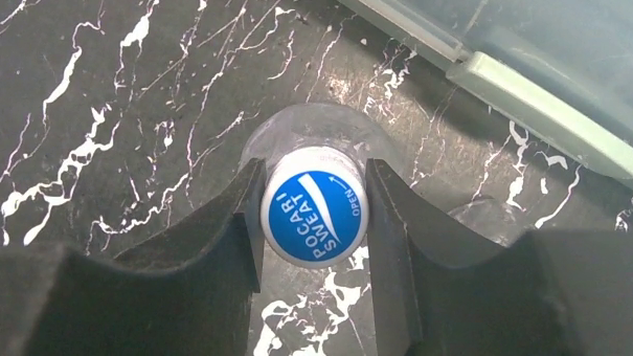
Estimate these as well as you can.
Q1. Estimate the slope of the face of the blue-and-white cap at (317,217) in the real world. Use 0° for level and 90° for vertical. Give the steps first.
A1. Normal (right, down, forward): x=-0.04, y=0.20, z=-0.98
Up: x=-0.06, y=0.13, z=-0.99
Result: 4°.

